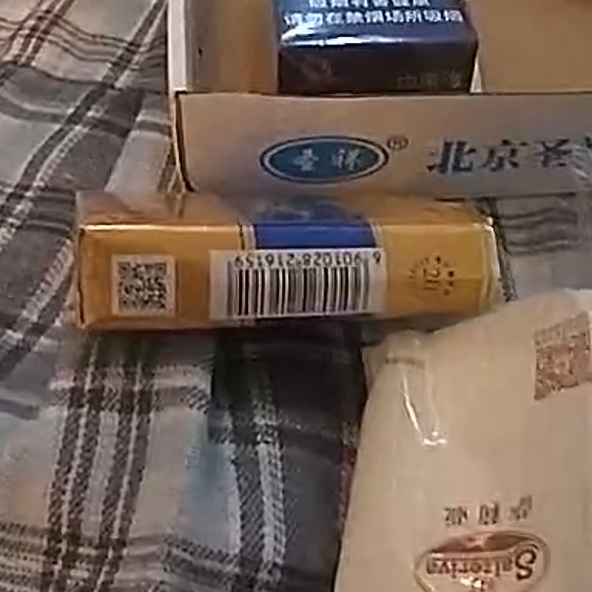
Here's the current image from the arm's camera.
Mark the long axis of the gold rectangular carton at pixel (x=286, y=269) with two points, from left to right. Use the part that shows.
(x=72, y=268) and (x=500, y=263)
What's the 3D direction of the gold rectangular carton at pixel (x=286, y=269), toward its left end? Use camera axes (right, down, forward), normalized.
(-0.98, 0.02, -0.21)
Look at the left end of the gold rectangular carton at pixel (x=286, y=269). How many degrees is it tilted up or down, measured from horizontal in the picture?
1 degree down
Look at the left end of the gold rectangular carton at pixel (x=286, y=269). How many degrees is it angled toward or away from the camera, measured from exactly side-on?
12 degrees toward
